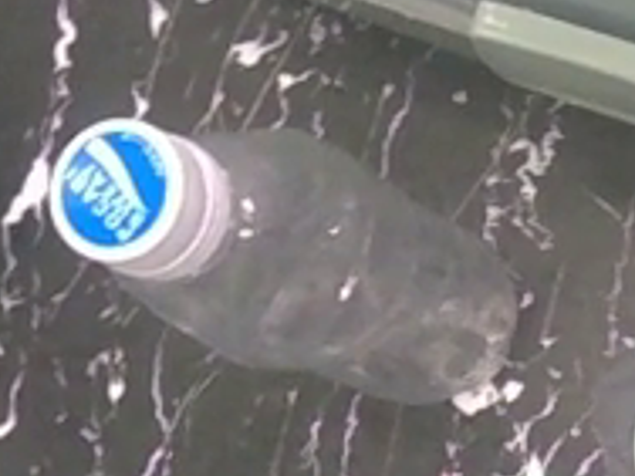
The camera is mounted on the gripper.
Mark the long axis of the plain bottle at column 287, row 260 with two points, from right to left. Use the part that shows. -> column 506, row 352 and column 56, row 163
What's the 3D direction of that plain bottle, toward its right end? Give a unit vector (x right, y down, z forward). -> x=0.51, y=0.24, z=0.82
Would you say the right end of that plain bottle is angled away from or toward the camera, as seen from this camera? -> away from the camera
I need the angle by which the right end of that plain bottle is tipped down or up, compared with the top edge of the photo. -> down by 23°
